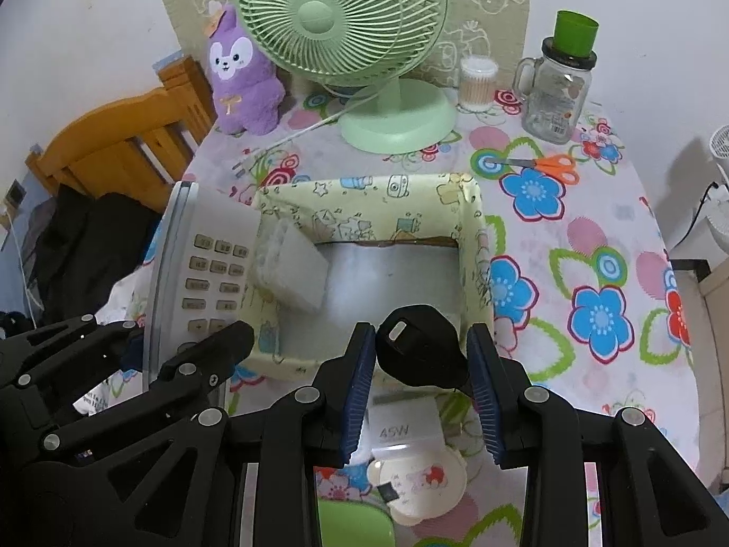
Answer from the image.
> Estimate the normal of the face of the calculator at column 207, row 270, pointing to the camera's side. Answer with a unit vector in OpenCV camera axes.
x=0.89, y=0.22, z=-0.41
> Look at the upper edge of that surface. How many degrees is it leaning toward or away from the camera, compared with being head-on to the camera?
17 deg toward.
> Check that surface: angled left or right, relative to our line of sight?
Right.
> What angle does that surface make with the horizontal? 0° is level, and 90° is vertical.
84 deg.
